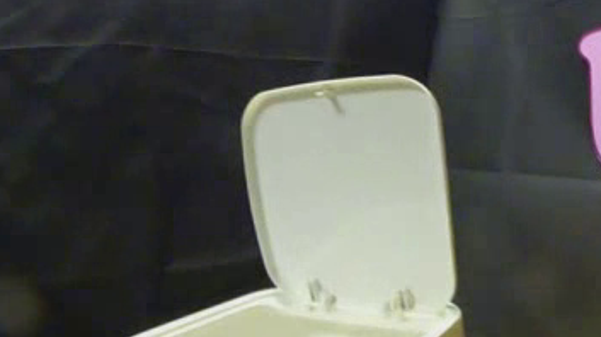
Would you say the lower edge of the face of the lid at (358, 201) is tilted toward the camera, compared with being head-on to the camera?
nope
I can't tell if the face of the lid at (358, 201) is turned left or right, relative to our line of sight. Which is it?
left
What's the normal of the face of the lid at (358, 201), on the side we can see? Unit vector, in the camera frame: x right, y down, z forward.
x=-0.67, y=0.14, z=-0.73
